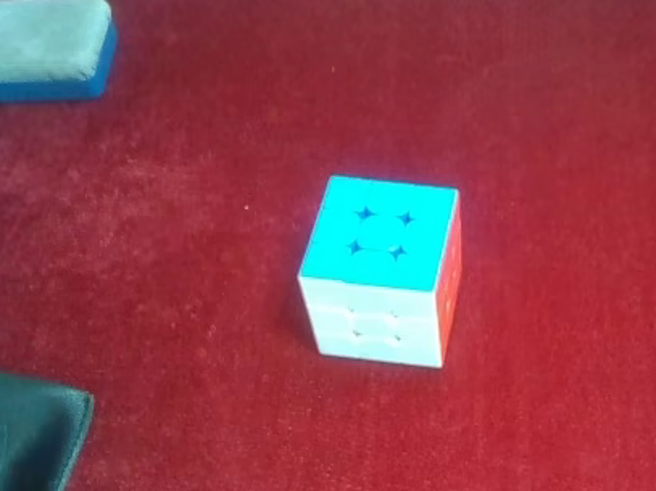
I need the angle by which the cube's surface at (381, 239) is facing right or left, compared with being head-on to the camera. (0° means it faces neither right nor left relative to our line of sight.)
left by 8 degrees
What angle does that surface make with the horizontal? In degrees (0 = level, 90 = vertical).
1 degree
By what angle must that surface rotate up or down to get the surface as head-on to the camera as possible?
turn it down by 41 degrees
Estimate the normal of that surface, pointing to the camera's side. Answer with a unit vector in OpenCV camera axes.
[-0.15, -0.65, -0.75]
